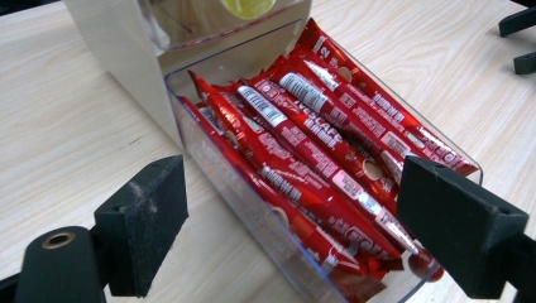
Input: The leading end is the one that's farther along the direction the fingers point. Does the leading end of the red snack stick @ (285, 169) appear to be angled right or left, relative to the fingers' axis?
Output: Left.
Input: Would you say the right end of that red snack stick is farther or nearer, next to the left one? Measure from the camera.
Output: Nearer.
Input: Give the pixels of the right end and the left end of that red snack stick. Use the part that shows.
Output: (391, 265) and (187, 81)
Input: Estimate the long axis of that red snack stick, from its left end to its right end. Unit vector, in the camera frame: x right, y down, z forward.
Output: [0.70, 0.63, -0.35]
